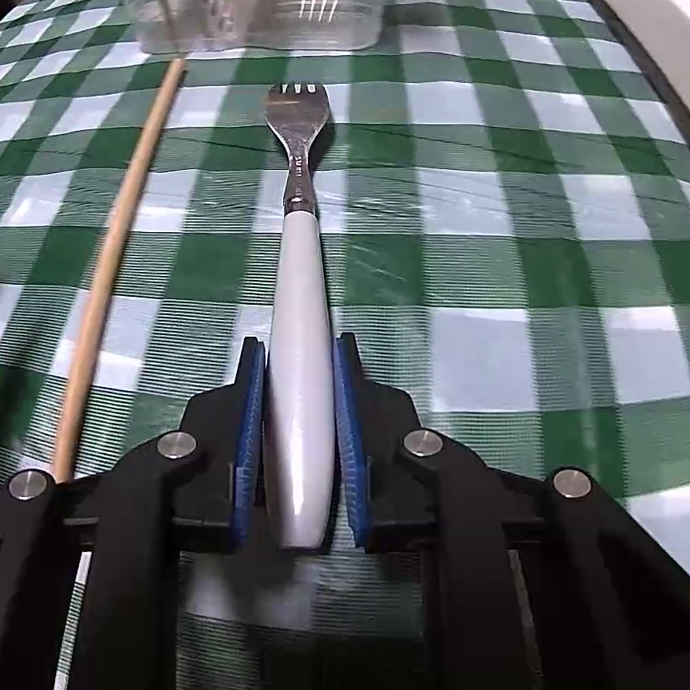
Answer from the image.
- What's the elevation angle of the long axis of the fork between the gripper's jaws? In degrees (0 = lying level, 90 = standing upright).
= 4°
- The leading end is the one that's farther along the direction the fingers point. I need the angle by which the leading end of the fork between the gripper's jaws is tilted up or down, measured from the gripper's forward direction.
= up by 32°
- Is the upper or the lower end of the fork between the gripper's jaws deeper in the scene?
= the upper end
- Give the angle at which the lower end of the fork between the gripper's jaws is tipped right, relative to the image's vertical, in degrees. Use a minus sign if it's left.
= 0
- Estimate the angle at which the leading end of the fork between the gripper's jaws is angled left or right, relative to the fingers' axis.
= 0°
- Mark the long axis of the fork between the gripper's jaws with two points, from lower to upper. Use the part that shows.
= (x=302, y=548) and (x=298, y=83)
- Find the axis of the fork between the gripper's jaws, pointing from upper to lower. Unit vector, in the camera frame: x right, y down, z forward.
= x=0.06, y=0.86, z=-0.50
